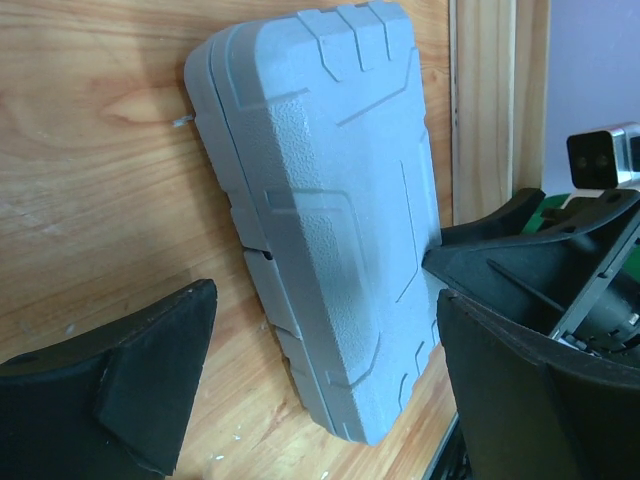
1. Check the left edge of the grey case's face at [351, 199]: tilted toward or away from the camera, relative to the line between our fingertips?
toward
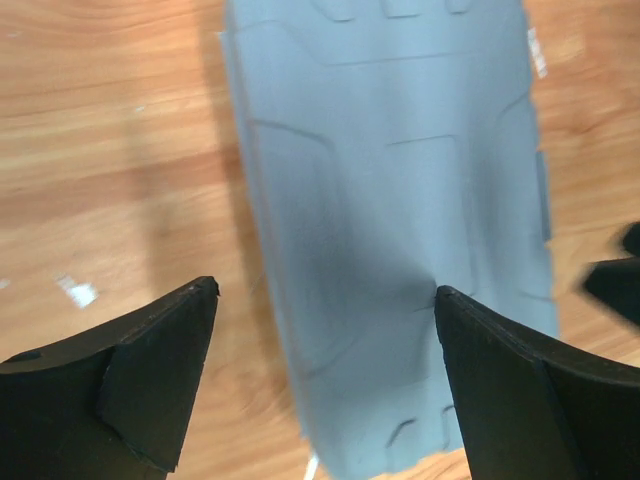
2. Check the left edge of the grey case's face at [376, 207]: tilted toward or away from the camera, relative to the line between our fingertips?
toward
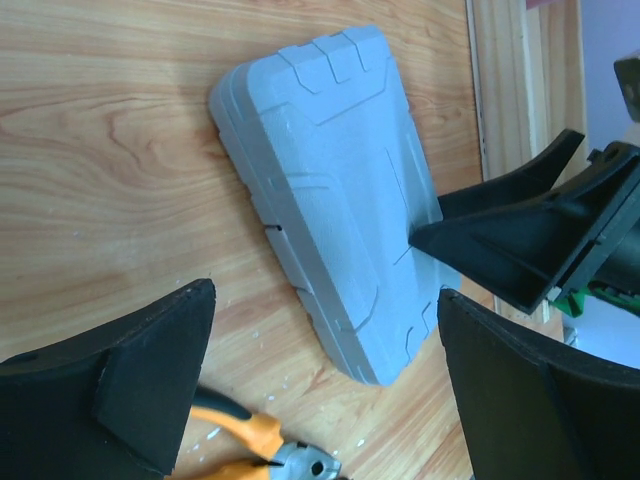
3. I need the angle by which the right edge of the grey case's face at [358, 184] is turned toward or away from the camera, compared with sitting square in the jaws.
44° away
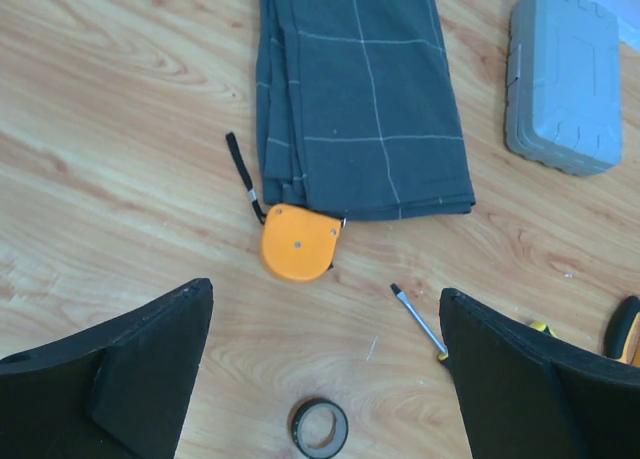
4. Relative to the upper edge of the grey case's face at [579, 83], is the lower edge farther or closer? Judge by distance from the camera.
closer
